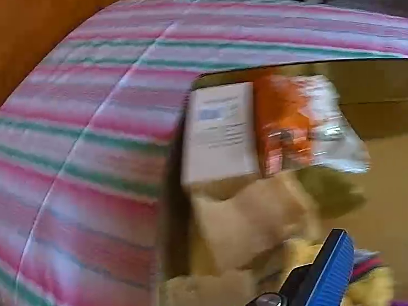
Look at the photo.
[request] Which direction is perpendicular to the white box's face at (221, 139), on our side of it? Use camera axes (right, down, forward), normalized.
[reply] (-0.26, -0.65, -0.71)
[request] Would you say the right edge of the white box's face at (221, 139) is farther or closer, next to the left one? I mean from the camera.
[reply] closer
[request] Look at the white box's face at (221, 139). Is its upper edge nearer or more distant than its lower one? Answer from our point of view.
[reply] more distant
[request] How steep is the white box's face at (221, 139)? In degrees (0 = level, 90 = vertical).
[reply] 1°
